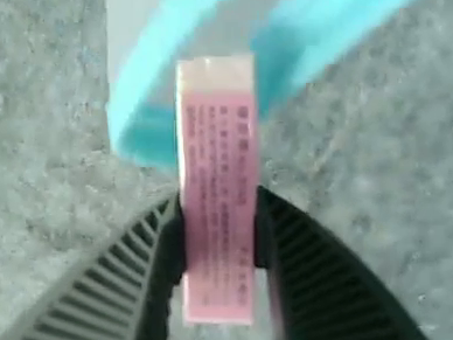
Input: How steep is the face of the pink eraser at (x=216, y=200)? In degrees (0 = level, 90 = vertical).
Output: 17 degrees
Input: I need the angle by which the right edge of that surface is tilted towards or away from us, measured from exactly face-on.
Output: towards by 5 degrees
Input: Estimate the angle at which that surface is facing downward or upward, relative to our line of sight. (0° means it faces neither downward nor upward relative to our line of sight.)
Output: down by 25 degrees
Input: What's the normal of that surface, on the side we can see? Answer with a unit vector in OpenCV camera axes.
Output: [-0.06, 0.37, -0.93]
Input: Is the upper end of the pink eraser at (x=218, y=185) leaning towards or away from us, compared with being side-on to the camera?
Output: towards
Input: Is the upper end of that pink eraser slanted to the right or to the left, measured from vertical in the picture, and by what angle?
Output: right by 1 degree
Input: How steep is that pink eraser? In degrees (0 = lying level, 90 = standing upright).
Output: 11 degrees
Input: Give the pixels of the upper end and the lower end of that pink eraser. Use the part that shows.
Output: (x=220, y=53) and (x=216, y=324)
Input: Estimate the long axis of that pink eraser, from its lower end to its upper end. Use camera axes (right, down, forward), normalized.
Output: [0.02, -0.93, -0.38]
